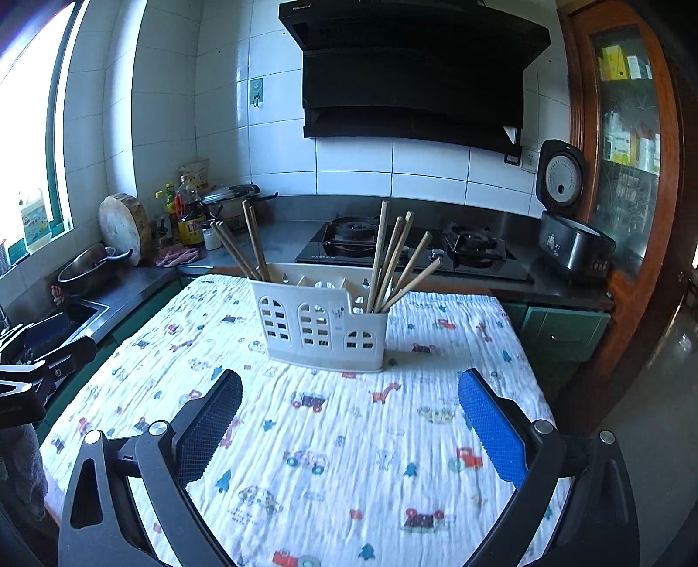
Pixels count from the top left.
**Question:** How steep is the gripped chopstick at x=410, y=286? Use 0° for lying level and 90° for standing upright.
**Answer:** 51°

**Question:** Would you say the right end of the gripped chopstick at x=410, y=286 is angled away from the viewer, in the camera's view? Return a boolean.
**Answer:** False

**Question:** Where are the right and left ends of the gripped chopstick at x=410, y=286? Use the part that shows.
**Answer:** x=441, y=259 and x=378, y=312

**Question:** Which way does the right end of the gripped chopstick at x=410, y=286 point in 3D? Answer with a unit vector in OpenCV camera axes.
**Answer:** x=0.37, y=-0.47, z=-0.80

